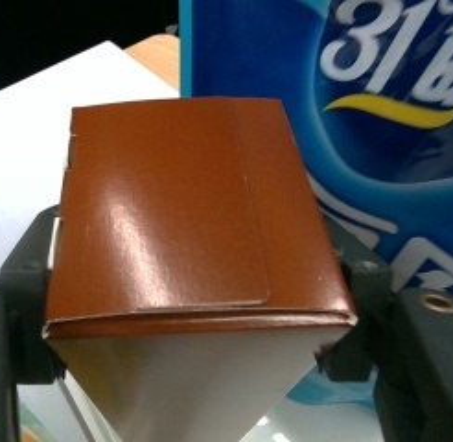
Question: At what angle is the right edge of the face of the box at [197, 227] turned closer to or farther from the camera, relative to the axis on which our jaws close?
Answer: Closer to the camera by 2°.

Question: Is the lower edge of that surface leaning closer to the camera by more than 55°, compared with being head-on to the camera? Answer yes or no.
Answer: No.

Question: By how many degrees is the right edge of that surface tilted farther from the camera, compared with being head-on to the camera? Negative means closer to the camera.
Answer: 4

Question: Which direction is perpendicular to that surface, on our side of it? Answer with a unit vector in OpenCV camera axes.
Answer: (0.12, -0.58, -0.81)

